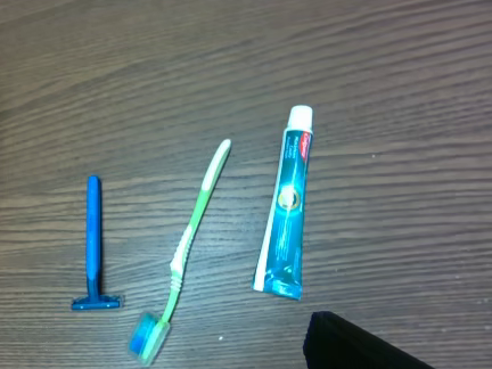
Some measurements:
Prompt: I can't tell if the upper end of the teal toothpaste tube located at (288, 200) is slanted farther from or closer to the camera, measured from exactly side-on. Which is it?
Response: farther

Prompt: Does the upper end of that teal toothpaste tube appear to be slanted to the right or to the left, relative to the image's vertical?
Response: right

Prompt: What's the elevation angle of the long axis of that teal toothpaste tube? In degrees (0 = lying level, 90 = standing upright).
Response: 5 degrees

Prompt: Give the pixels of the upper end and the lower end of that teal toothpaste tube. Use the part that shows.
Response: (302, 105) and (274, 294)

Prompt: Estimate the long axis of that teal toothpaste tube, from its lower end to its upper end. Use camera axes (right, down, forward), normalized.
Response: x=0.15, y=-0.96, z=0.24

